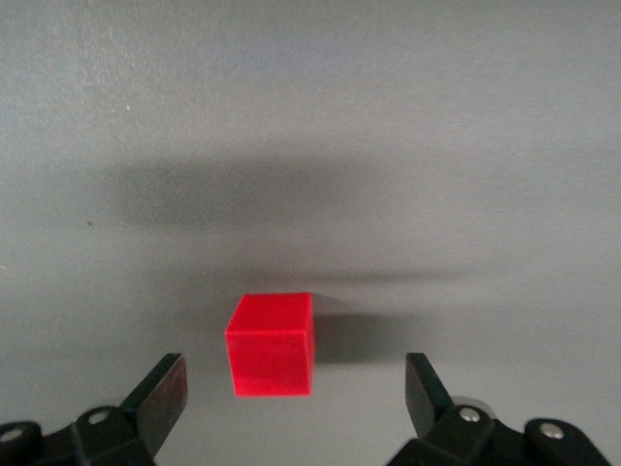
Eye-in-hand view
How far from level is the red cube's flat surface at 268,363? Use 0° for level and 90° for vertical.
2 degrees
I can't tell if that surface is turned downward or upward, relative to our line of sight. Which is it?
downward
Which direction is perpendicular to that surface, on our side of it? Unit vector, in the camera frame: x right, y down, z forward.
(-0.02, 0.28, -0.96)
